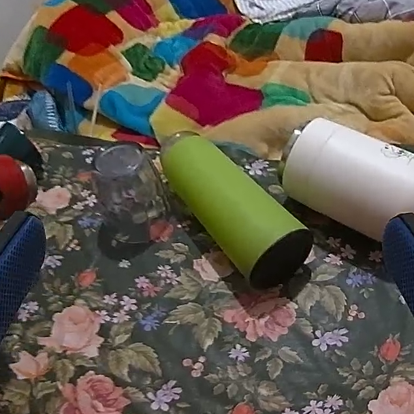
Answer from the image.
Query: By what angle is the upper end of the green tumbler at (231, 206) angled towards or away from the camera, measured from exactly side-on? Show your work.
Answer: Ends: upper (171, 136); lower (292, 275)
Axis, lower to upper (right, down, forward): x=-0.49, y=-0.63, z=0.61
Result: away by 37°
